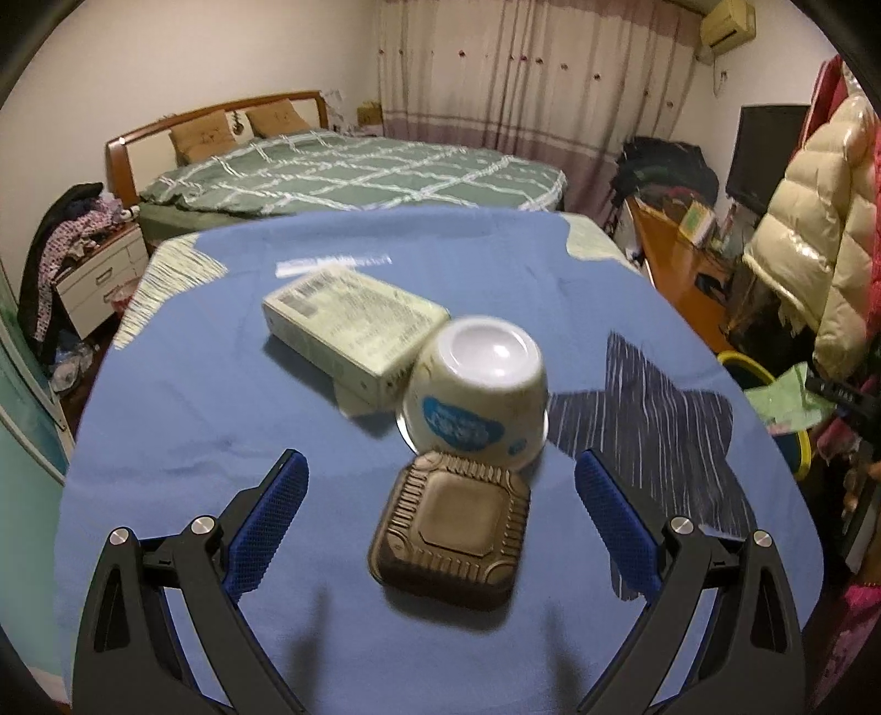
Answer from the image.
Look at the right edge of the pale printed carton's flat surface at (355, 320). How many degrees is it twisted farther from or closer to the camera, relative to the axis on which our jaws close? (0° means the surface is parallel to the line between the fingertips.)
farther by 5°
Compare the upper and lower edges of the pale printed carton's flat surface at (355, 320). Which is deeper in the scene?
upper
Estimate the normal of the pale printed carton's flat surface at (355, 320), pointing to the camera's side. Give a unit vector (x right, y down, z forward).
x=0.10, y=-0.71, z=-0.70
